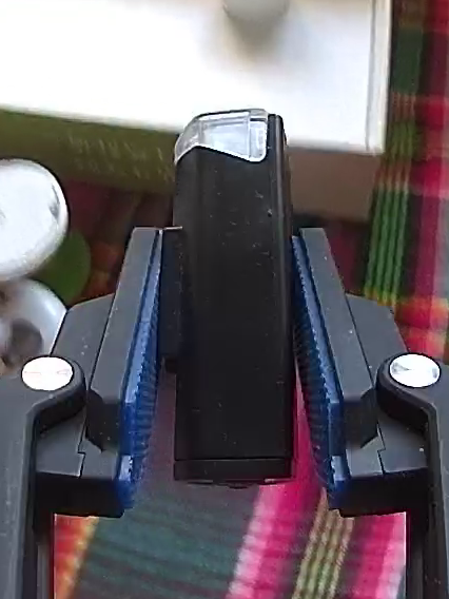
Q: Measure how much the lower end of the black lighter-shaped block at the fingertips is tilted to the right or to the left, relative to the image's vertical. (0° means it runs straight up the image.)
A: Right by 3°.
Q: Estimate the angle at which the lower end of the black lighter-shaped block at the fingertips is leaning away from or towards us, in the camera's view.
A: Towards by 7°.
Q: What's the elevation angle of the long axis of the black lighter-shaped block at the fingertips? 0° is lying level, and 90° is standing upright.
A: 17°.
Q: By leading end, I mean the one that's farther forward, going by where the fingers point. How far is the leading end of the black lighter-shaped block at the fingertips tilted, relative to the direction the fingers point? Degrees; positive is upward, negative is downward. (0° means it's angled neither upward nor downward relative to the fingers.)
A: 50
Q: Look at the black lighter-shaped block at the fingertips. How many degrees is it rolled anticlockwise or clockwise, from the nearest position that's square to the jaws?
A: Anticlockwise by 4°.
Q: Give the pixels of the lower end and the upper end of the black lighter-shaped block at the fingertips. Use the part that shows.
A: (246,485) and (224,110)
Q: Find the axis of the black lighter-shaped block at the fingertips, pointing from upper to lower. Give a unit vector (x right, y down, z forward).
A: (0.05, 0.99, -0.11)
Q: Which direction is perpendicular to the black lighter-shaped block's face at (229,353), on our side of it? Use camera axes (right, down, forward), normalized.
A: (-0.10, -0.09, -0.99)
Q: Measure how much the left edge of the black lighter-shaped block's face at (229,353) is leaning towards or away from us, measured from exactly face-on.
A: Away by 5°.
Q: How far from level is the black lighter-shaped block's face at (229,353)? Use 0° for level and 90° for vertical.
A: 19°.
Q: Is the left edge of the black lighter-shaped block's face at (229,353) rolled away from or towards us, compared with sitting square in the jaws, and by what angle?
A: Away by 6°.
